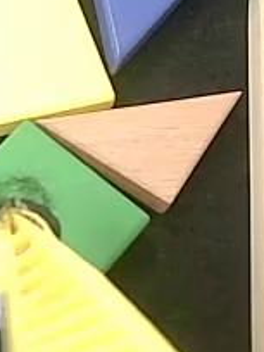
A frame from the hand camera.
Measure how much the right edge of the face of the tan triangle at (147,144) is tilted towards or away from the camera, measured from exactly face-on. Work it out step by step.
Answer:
Normal (right, down, forward): x=0.31, y=-0.37, z=-0.87
Result: 21 degrees away from the camera.
